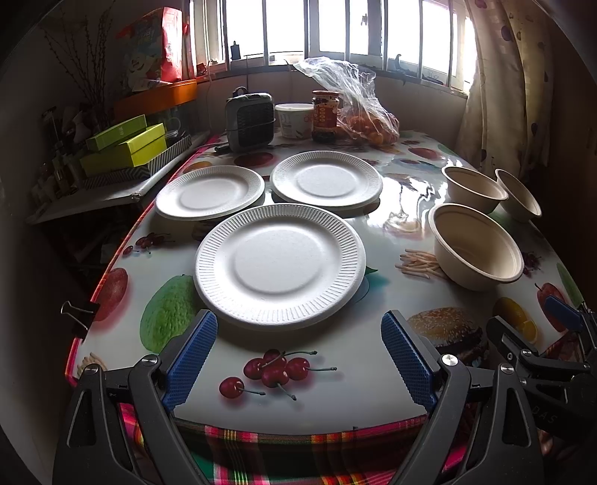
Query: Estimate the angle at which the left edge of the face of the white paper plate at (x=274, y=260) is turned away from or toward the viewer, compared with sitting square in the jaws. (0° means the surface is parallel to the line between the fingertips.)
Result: 2 degrees away from the viewer
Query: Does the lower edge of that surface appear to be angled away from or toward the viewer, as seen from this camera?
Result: toward the viewer
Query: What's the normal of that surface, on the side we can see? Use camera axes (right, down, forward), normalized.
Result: (-0.01, -0.73, -0.68)
